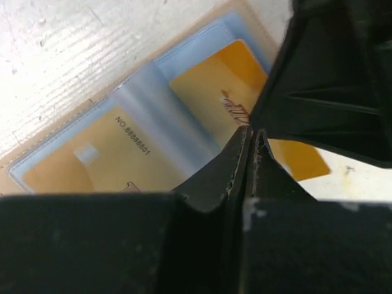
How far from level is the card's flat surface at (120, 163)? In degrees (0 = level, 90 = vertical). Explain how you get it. Normal (right, down, forward): (0.22, 0.19, -0.96)
Up: (0.22, 0.20, -0.96)
Result: 1°.
